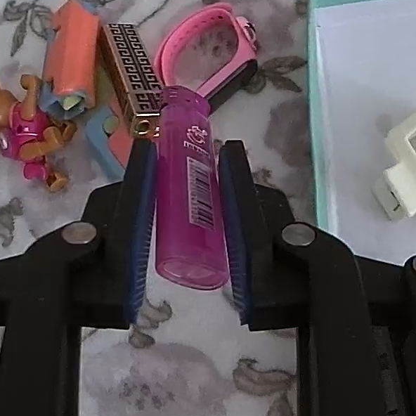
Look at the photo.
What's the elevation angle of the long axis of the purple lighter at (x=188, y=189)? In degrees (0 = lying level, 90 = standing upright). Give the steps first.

Ends: upper (x=182, y=86); lower (x=193, y=290)
Axis, lower to upper (right, down, forward): (-0.07, -0.80, 0.59)
Up: (-0.24, -0.10, -0.96)
Result: 28°

